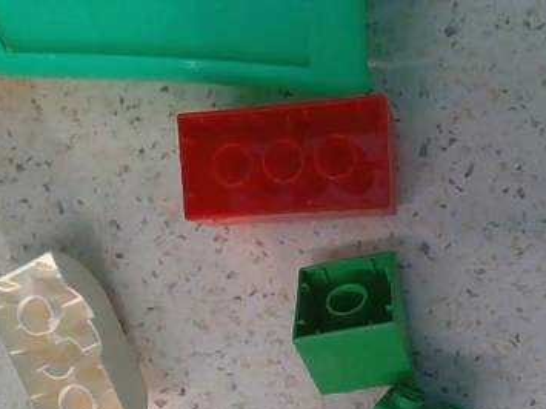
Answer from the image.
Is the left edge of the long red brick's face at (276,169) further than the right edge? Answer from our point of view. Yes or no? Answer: Yes
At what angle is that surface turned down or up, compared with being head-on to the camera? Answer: 13 degrees up
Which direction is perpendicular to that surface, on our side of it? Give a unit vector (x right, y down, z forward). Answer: [-0.30, -0.17, -0.94]
